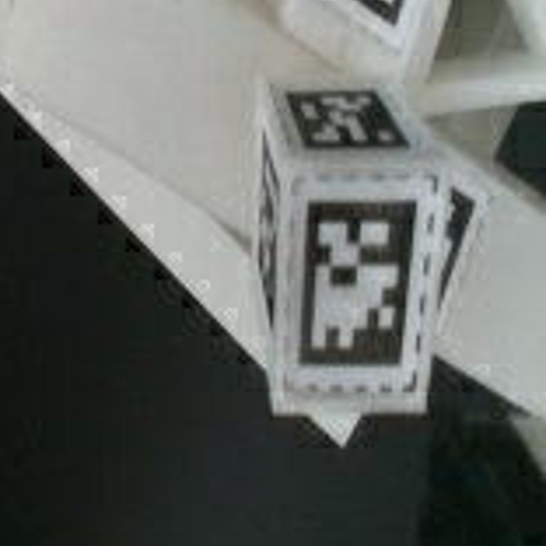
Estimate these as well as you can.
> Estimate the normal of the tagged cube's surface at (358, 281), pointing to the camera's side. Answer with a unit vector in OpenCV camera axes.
[0.19, 0.47, -0.86]
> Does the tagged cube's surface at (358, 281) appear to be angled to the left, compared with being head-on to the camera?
no
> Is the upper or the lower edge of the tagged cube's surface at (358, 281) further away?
the lower edge
